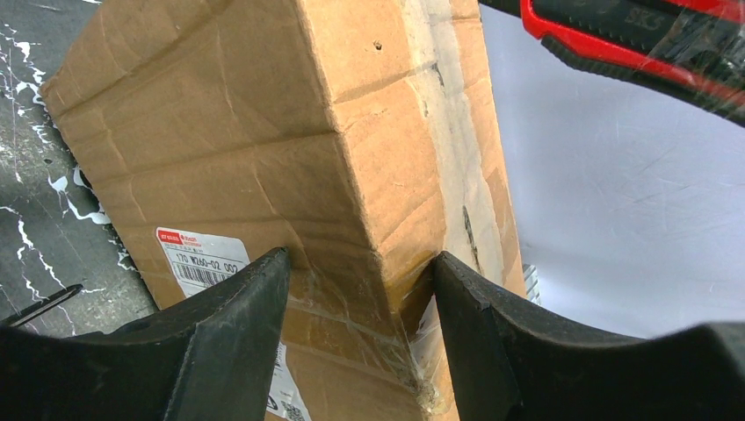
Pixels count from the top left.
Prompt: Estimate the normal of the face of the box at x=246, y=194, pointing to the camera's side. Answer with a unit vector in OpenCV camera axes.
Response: x=-0.54, y=0.41, z=-0.74

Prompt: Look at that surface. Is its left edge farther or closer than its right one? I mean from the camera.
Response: Farther.

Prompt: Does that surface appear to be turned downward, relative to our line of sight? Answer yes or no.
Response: Yes.

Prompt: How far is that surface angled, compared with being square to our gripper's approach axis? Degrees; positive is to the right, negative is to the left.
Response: -35

